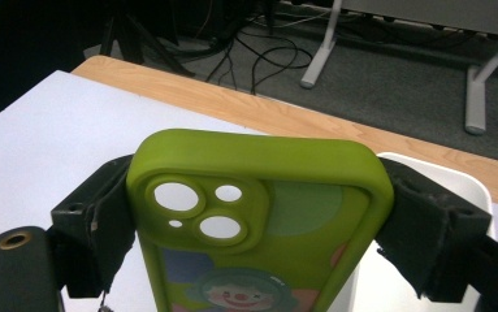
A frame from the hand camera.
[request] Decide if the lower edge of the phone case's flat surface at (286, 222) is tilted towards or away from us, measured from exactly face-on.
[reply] away
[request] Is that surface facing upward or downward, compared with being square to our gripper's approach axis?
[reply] down
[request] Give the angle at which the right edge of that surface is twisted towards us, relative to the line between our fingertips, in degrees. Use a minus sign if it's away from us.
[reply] 3
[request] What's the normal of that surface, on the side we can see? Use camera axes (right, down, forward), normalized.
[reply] [0.03, 0.59, -0.81]
